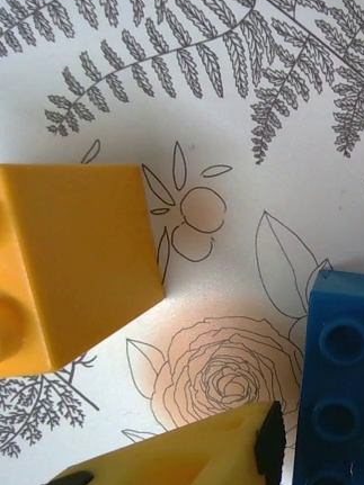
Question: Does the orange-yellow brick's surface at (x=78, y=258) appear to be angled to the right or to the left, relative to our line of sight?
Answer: to the right

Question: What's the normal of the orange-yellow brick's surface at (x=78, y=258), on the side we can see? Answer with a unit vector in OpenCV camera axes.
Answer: [0.91, -0.10, -0.39]

